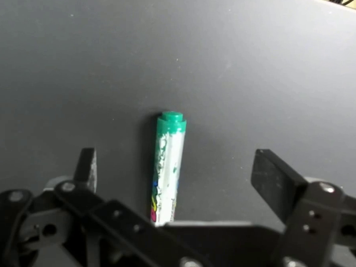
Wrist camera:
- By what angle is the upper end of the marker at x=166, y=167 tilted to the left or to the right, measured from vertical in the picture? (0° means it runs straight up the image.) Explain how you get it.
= Ends: upper x=173, y=111; lower x=160, y=226
Result: Right by 6°.
